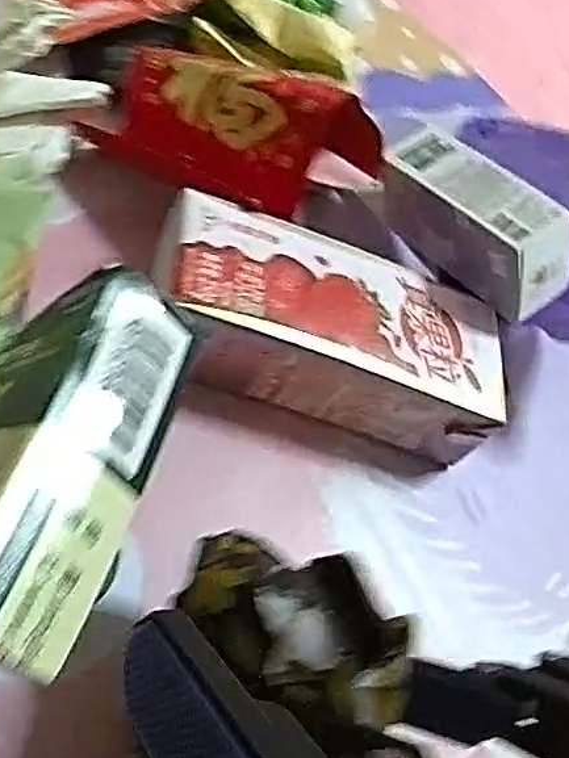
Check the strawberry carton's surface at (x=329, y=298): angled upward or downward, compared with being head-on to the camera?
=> up
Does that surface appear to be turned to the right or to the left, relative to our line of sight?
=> right
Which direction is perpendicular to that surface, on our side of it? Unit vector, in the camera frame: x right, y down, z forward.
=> [0.41, -0.51, -0.76]
